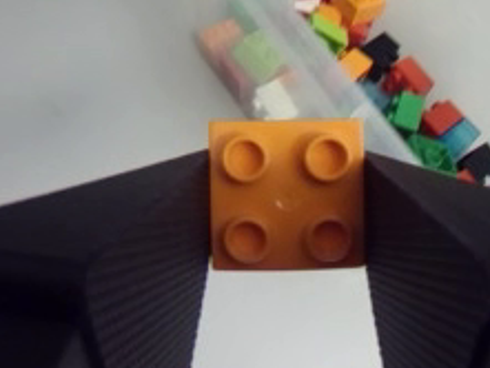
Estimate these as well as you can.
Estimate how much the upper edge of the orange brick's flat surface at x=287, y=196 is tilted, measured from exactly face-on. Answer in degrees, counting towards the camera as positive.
1
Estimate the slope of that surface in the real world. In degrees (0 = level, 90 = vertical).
24°.
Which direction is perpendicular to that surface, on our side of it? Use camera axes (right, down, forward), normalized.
(-0.07, 0.00, -1.00)
